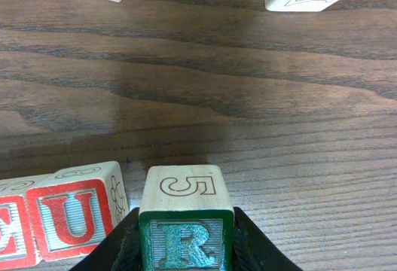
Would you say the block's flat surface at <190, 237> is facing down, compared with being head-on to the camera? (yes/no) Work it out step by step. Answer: Normal (right, down, forward): (0.07, 0.16, -0.99)
Result: yes
